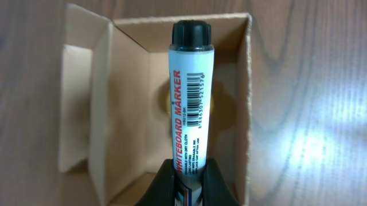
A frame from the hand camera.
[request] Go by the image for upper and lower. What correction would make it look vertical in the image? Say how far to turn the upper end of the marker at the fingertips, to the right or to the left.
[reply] 0°
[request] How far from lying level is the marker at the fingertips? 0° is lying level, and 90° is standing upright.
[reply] 24°
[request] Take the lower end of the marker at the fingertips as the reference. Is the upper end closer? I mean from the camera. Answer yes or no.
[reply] Yes
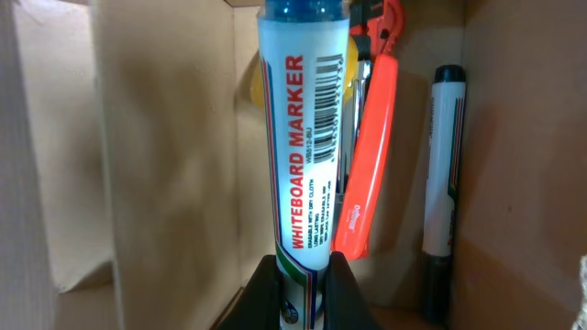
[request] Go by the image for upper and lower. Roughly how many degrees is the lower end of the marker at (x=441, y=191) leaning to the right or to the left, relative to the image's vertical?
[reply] 4° left
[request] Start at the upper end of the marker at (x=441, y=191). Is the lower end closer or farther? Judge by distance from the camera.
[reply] Farther
